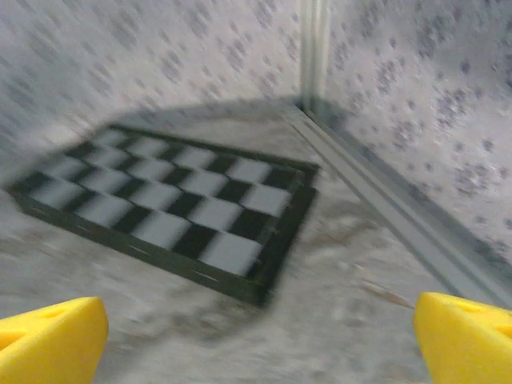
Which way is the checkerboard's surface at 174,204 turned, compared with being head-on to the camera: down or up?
Up
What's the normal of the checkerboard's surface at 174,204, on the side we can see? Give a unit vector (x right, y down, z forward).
[-0.06, -0.76, -0.64]
